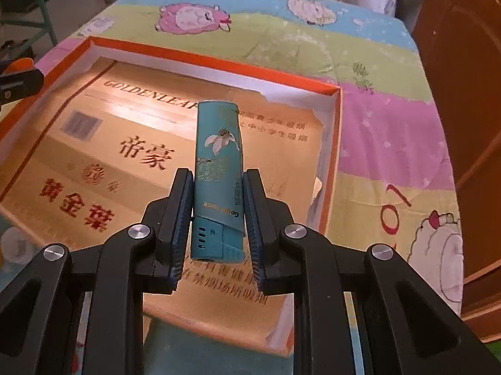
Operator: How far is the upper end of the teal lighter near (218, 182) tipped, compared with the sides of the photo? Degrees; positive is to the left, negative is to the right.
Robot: 1
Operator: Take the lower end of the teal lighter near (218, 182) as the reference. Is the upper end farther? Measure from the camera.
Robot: yep
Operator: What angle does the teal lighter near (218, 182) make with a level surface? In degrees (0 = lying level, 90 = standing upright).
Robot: 0°
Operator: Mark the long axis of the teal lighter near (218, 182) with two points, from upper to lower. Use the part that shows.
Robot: (216, 100) and (220, 264)
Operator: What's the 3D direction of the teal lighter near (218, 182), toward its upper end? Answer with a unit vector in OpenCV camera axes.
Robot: x=-0.09, y=-0.88, z=0.47
